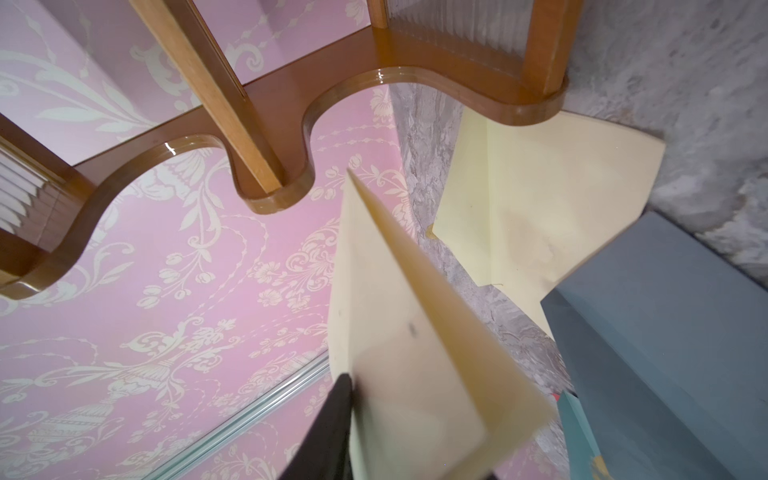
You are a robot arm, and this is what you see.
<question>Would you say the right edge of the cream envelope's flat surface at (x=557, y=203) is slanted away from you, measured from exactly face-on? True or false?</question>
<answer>False.</answer>
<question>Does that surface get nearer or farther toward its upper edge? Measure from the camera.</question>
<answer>Nearer.</answer>
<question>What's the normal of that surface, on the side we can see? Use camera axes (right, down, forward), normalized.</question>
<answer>[-0.84, 0.52, -0.15]</answer>
